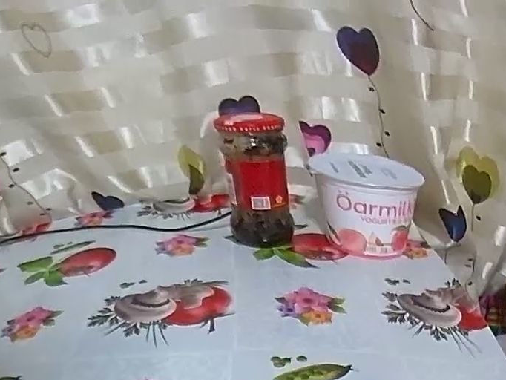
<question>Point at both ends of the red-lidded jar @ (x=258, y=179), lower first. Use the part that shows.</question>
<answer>(x=264, y=246) and (x=249, y=113)</answer>
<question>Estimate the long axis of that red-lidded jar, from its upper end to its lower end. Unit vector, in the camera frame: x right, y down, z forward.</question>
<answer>x=0.06, y=0.94, z=0.34</answer>
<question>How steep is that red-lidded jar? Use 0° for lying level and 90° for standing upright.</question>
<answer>88°</answer>
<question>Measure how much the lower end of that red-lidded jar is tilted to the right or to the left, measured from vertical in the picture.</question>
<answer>right by 6°</answer>
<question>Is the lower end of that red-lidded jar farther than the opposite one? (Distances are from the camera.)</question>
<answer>yes</answer>
